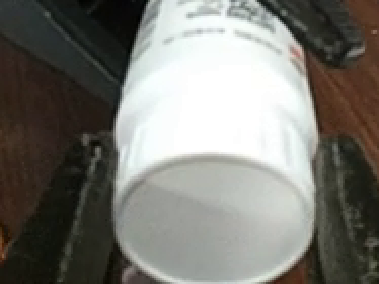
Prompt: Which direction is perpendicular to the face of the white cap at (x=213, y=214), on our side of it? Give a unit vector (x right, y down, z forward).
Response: (-0.05, 0.58, -0.82)

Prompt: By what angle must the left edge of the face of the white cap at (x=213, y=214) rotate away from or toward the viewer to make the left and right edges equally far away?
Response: Turn it toward the viewer by 1°.

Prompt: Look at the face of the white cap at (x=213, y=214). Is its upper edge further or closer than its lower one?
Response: Closer.

